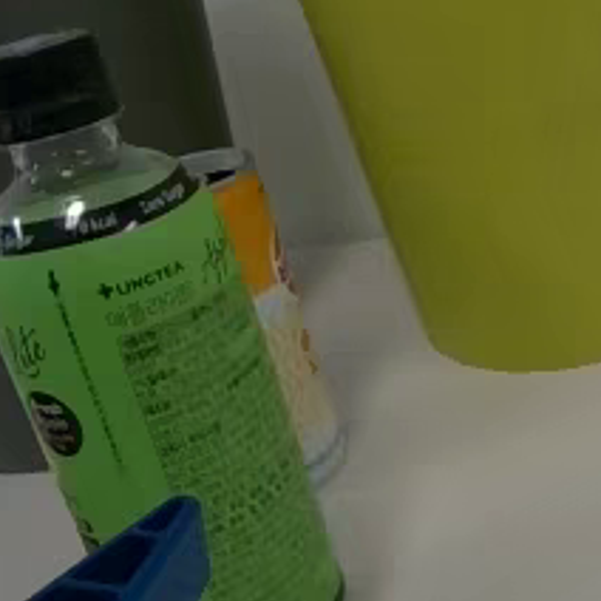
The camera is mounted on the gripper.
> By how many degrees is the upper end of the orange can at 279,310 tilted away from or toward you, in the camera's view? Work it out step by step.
Ends: upper 224,143; lower 335,476
Axis, lower to upper (right, down, forward): (-0.28, -0.87, -0.40)
Result: toward me by 25°
